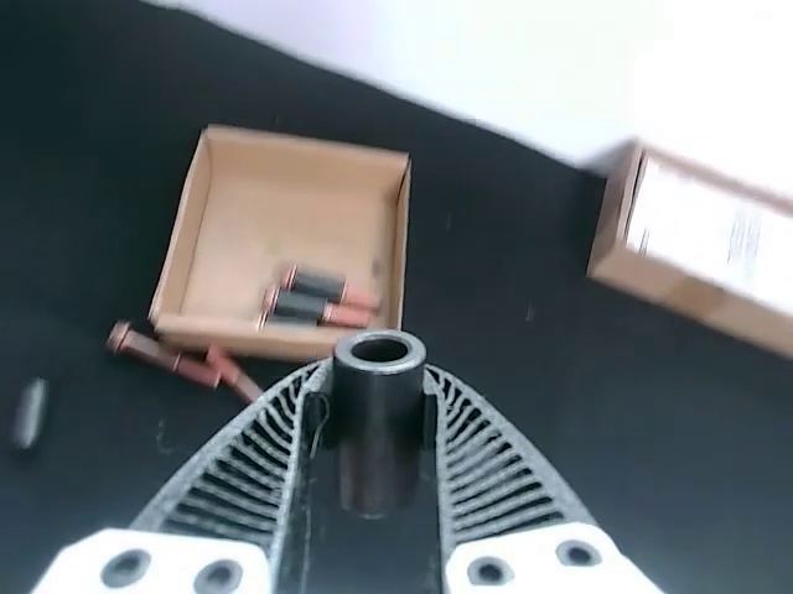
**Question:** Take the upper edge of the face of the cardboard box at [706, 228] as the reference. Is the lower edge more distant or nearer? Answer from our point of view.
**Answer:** Nearer.

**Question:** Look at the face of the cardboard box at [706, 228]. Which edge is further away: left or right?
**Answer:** The right edge.

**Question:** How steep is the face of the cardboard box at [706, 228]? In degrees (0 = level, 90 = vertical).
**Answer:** 3 deg.

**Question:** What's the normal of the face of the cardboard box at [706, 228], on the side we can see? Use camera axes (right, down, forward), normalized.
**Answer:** (0.21, -0.48, -0.86)

